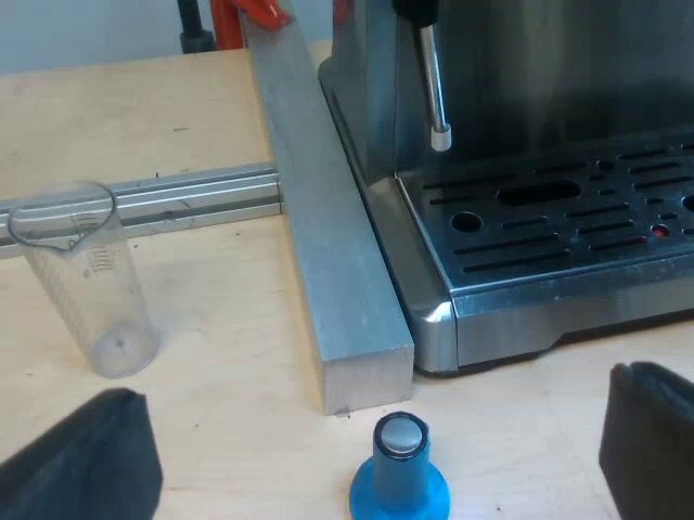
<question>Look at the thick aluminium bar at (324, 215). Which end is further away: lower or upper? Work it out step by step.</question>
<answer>Ends: lower (380, 407); upper (263, 9)
Axis, upper to lower (right, down, forward): x=0.21, y=0.67, z=-0.71
Result: upper</answer>
